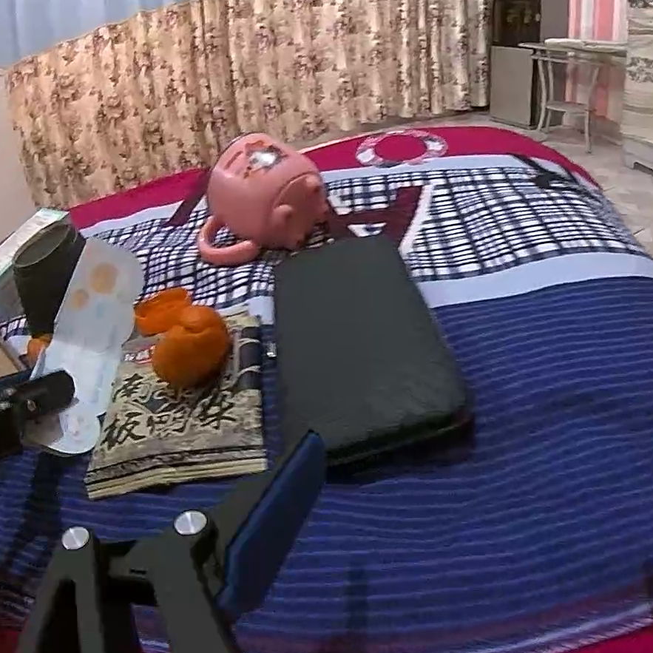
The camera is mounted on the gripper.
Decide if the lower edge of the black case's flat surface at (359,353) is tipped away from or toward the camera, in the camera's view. Toward the camera.
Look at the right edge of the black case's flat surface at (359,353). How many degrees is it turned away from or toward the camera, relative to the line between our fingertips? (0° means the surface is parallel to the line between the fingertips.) 2 deg toward the camera.
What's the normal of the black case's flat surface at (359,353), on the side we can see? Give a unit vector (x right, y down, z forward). [-0.26, -0.74, -0.62]
